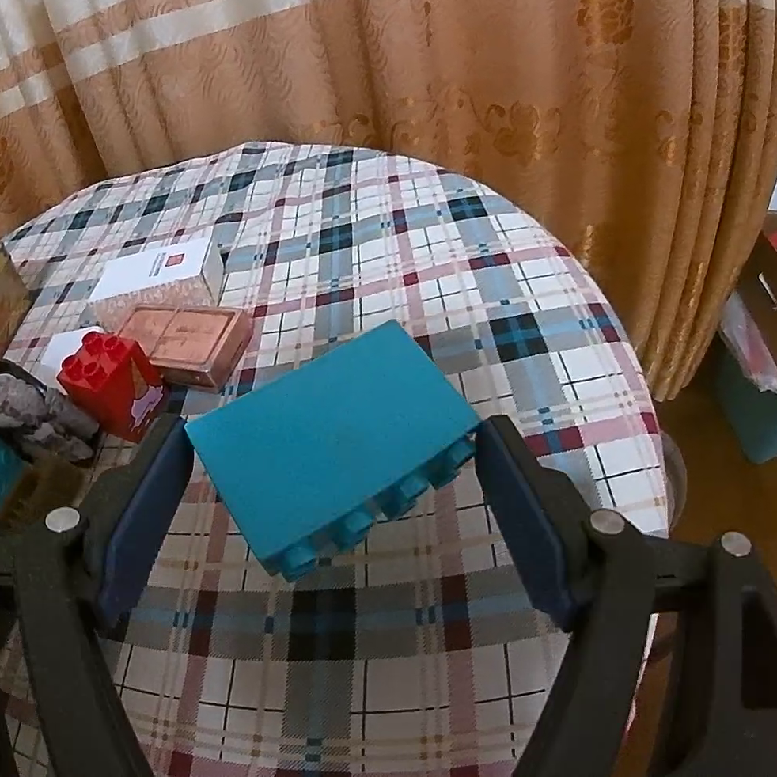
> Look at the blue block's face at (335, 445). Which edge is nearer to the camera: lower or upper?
the lower edge
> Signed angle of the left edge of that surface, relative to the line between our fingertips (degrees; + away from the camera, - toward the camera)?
0
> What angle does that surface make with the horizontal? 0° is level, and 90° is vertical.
18 deg
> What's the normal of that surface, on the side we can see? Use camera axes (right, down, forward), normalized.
(0.10, -0.50, -0.86)
